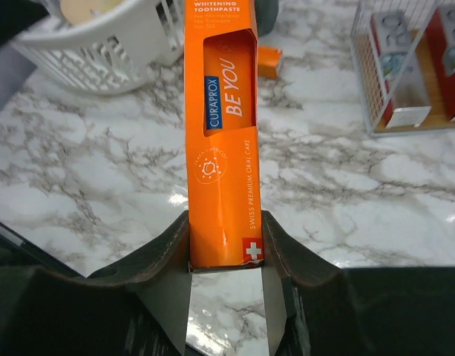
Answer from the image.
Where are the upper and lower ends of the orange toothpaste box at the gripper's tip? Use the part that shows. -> column 215, row 0 and column 229, row 269
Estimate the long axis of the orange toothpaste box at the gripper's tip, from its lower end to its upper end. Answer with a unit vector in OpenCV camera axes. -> [-0.05, -0.95, 0.31]
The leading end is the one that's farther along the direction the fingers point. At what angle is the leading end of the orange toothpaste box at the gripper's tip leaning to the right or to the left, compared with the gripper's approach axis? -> left by 4°
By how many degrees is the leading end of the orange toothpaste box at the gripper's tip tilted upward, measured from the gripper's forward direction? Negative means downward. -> 23
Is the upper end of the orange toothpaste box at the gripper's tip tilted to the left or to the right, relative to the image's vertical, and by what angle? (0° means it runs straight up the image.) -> left by 3°
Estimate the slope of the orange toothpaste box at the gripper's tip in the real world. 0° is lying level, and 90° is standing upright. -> 5°
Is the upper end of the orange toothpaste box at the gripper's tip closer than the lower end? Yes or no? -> no
